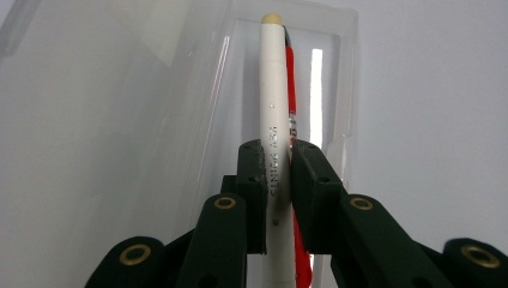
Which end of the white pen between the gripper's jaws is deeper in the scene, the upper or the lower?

upper

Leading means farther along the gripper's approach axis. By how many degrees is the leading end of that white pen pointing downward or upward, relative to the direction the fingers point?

up by 60°

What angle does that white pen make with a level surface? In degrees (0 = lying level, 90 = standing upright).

3°

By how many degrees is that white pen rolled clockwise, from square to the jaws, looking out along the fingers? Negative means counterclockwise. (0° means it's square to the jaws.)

-2

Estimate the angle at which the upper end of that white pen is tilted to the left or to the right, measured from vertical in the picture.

left by 3°

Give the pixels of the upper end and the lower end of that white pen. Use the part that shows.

(269, 13) and (283, 287)

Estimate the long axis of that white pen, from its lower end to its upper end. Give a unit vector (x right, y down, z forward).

(-0.03, -0.97, 0.22)

